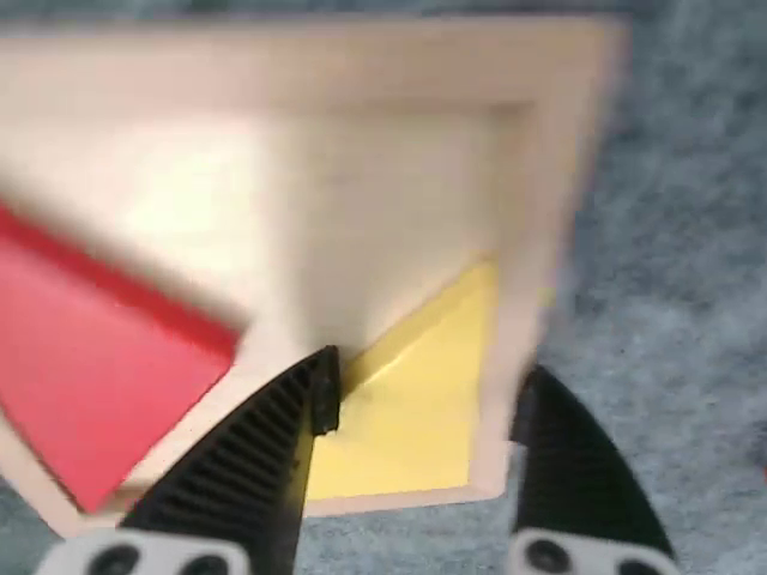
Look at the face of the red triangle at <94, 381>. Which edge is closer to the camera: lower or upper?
upper
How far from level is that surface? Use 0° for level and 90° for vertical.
1°
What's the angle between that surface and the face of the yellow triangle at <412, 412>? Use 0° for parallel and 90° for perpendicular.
2°
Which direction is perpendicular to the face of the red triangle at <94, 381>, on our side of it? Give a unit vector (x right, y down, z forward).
[0.03, 0.64, -0.77]
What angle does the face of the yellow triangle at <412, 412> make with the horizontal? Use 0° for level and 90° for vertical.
2°
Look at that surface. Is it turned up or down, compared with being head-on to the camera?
down
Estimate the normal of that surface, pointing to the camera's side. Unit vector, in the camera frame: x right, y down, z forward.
[0.06, 0.65, -0.76]
